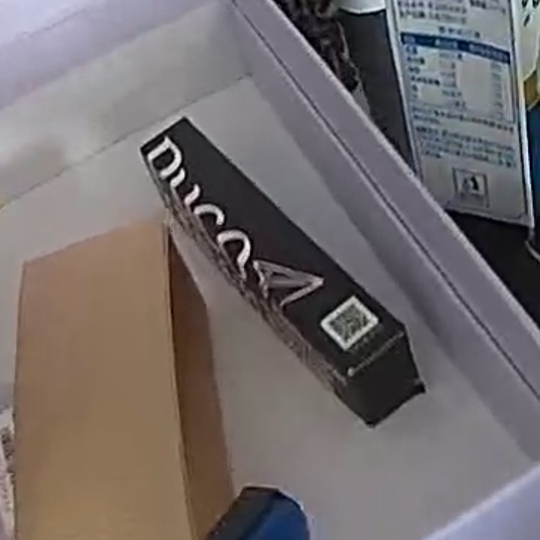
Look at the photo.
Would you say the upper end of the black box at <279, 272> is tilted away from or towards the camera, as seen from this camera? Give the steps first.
Ends: upper <153, 135>; lower <412, 403>
Axis, lower to upper (right, down, forward): (-0.53, -0.53, 0.66)
Result: Away
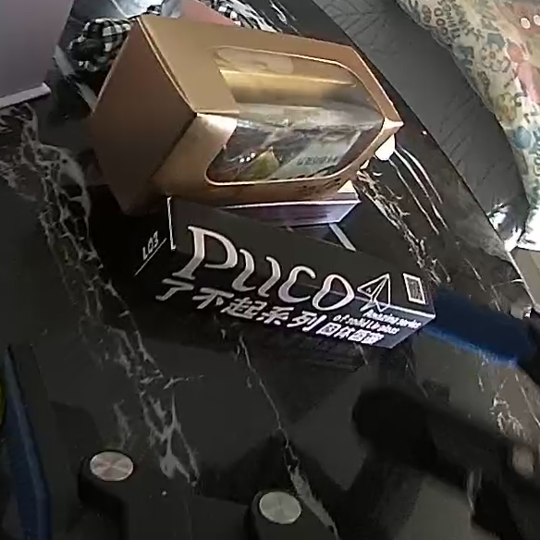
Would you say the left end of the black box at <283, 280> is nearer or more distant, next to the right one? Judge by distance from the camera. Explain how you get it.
Ends: left <129, 240>; right <433, 320>
Axis, right to left (right, down, forward): (-0.79, -0.21, -0.58)
Result: Nearer
